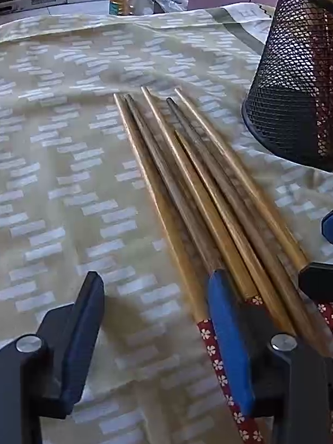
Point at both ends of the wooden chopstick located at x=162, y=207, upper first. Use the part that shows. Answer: x=118, y=94 and x=206, y=320
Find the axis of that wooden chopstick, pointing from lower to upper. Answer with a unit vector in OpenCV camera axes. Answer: x=-0.31, y=-0.82, z=0.49
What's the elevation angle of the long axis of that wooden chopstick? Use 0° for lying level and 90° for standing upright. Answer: 0 degrees
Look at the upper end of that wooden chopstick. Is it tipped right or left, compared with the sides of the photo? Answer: left
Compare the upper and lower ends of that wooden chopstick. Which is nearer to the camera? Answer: lower
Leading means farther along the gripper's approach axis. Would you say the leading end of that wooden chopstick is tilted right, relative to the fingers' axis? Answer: no
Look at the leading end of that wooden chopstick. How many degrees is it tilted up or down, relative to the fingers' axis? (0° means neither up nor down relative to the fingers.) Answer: up by 38 degrees
